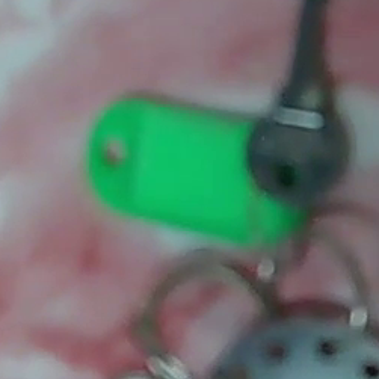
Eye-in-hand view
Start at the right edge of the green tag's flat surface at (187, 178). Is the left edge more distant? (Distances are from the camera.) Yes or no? yes
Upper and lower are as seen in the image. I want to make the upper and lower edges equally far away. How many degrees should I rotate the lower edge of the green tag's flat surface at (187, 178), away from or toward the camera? turn it 2° toward the camera
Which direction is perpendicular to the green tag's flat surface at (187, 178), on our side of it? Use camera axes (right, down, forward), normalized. x=-0.51, y=0.03, z=-0.86
